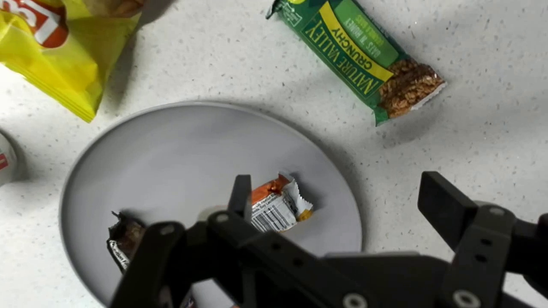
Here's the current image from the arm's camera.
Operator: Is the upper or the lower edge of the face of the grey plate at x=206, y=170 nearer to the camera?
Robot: upper
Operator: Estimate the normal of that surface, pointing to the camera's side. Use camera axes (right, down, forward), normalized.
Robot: (-0.03, 0.41, -0.91)
